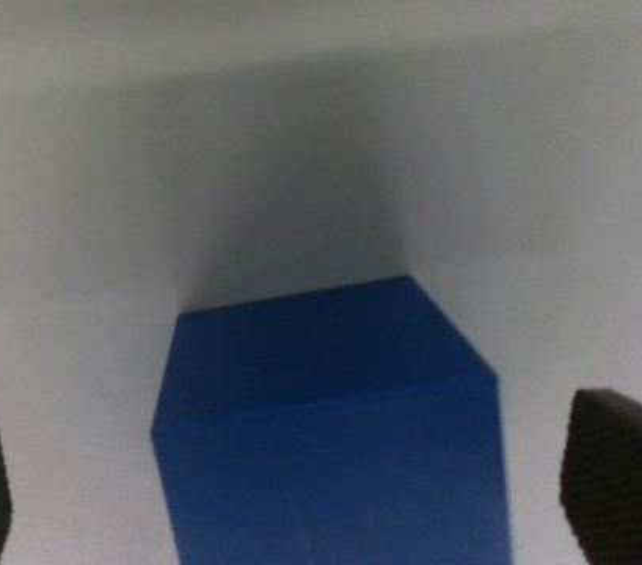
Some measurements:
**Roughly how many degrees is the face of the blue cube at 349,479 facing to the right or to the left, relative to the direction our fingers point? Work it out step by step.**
Normal (right, down, forward): (0.11, 0.25, -0.96)
Fingers: (-0.09, -0.37, 0.92)
Result: right by 1°

